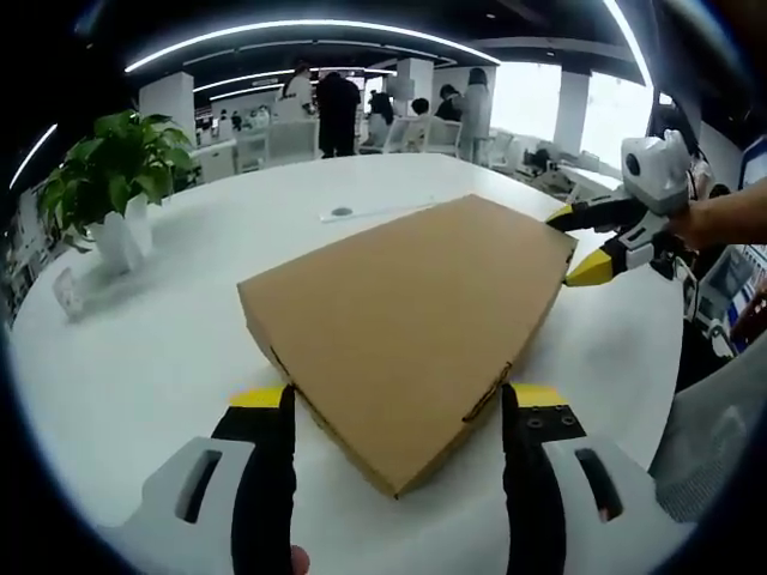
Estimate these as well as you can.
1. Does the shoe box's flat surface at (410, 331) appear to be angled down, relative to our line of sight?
nope
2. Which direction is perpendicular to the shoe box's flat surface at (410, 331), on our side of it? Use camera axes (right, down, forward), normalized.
(0.04, -0.75, -0.66)
